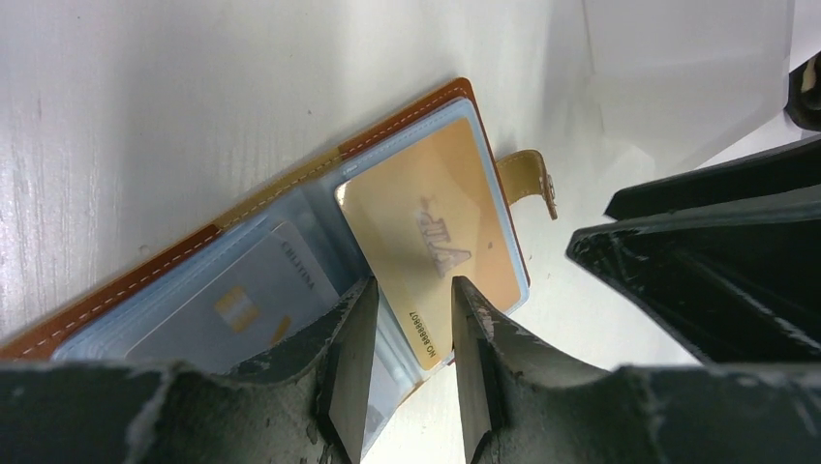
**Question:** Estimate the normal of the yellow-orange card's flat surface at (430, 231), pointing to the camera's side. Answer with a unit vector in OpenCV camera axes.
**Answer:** [0.52, 0.20, -0.83]

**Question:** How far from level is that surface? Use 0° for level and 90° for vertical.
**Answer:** 5°

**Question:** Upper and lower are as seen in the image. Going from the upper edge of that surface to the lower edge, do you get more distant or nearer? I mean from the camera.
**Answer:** more distant

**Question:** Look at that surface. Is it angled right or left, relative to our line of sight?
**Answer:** right

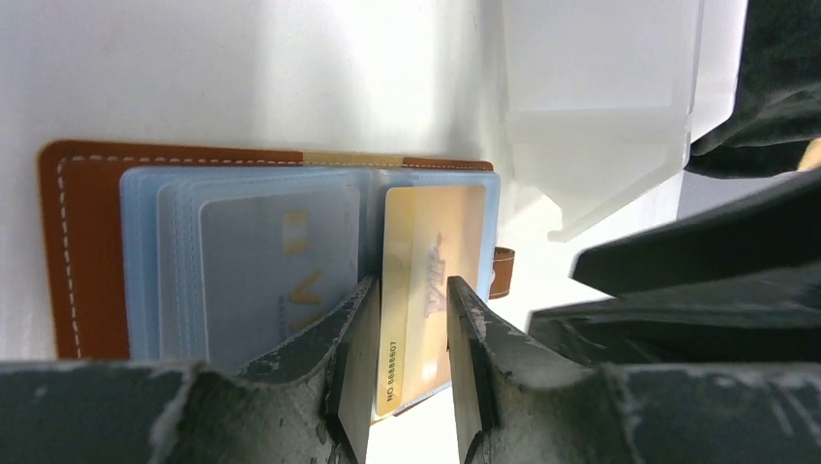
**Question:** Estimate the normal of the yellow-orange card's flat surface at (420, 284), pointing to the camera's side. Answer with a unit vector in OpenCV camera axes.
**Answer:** [0.71, 0.15, -0.69]

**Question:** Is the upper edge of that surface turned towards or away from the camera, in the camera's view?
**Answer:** towards

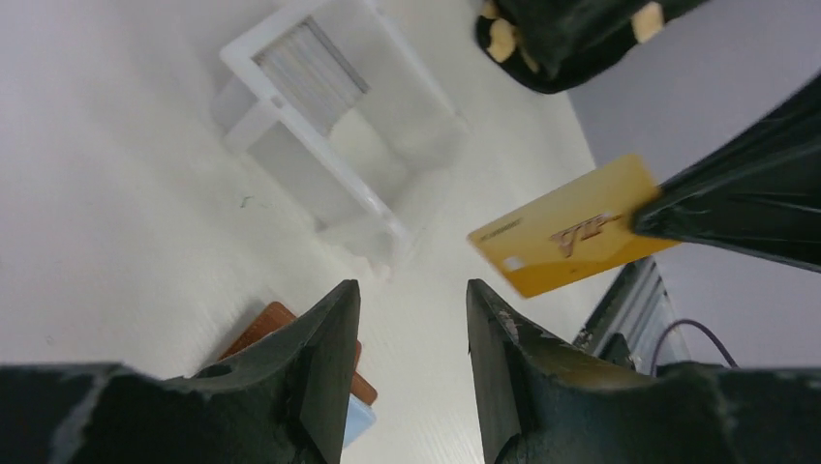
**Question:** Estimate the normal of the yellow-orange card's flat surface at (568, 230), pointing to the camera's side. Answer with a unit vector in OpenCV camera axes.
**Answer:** [-0.28, 0.61, -0.74]

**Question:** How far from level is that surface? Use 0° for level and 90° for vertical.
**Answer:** 74°

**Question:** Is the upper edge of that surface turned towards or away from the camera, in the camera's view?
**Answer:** towards

